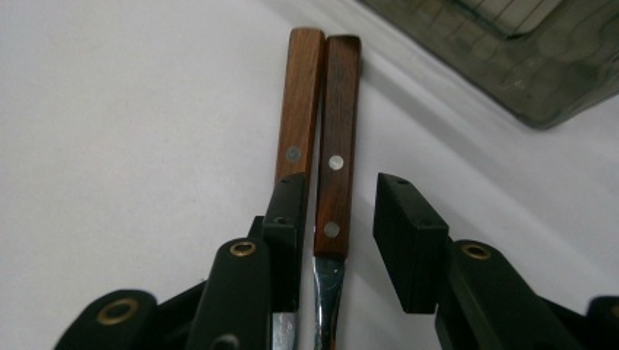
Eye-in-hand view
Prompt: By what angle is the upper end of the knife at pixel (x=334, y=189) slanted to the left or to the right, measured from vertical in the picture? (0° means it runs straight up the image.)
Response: right by 4°

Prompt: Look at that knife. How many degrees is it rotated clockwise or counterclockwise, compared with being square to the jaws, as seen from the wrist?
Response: CW by 5°

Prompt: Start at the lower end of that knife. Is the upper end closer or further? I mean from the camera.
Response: further

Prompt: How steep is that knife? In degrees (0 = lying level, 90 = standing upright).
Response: 3°

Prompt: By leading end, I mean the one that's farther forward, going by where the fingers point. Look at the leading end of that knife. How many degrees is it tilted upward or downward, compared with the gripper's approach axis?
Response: up by 62°

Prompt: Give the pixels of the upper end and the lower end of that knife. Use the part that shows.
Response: (x=344, y=35) and (x=324, y=349)

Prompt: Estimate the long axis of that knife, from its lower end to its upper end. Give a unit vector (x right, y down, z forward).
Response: (0.08, -0.98, 0.18)

